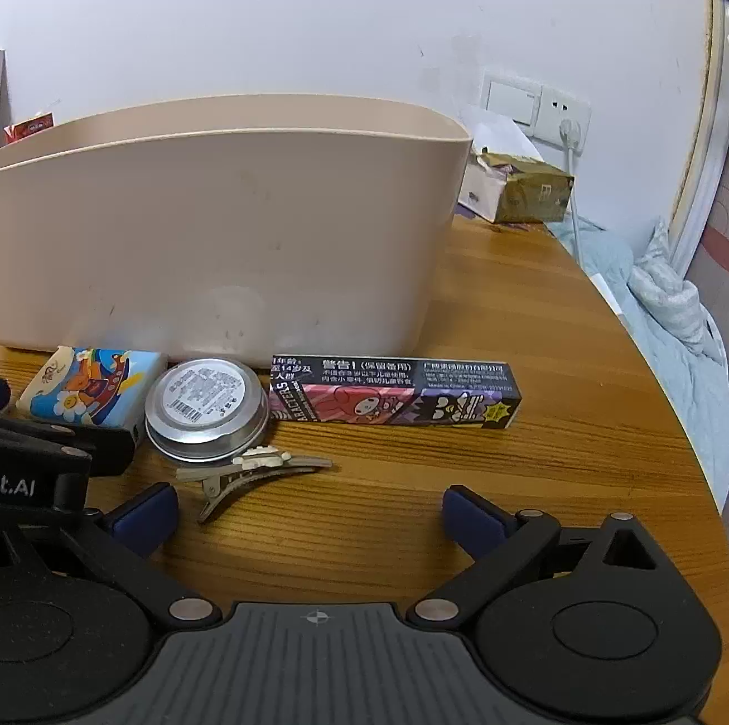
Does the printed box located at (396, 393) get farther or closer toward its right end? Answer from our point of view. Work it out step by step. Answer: Ends: right (521, 398); left (269, 388)
Axis, left to right (right, down, forward): x=0.99, y=0.04, z=0.14
Result: farther
